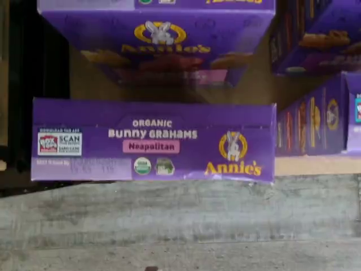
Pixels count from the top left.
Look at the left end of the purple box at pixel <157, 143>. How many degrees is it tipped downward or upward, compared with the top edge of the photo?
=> 1 degree upward
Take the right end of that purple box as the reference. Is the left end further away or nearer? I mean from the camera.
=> further away
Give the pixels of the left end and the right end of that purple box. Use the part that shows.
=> <32, 141> and <275, 145>
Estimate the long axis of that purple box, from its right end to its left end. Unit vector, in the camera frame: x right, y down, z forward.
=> (-1.00, -0.01, 0.08)
